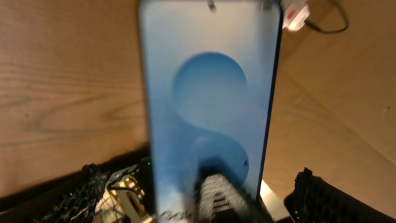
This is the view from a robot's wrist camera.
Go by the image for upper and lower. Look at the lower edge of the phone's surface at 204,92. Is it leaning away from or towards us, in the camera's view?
Away
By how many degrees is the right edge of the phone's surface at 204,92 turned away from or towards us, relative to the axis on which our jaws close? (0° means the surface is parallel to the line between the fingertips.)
Away by 8 deg
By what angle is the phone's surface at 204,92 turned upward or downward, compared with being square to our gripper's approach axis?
Up by 5 deg
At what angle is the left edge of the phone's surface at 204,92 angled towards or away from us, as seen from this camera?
Towards by 10 deg
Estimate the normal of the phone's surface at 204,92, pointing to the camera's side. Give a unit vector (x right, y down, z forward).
[0.13, 0.35, -0.93]
